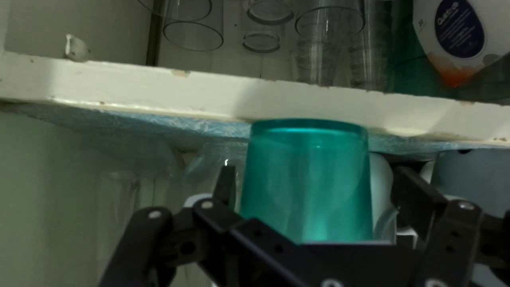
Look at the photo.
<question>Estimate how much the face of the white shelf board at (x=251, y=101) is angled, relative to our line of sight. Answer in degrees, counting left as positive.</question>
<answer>-6</answer>
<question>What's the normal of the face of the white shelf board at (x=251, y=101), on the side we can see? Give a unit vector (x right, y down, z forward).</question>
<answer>(0.12, -0.03, -0.99)</answer>
